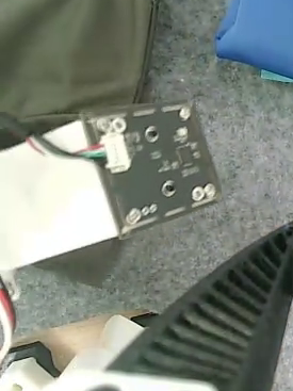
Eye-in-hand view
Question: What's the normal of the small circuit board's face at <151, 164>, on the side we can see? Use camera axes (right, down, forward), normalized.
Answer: (0.44, -0.07, -0.90)

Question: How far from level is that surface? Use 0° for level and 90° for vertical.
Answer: 32 deg

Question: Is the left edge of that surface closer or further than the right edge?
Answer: closer

